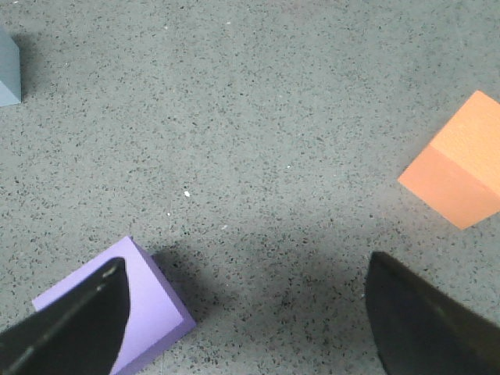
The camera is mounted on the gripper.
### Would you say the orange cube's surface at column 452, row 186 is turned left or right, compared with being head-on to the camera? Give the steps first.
Normal (right, down, forward): x=-0.69, y=0.67, z=-0.27
Result: left

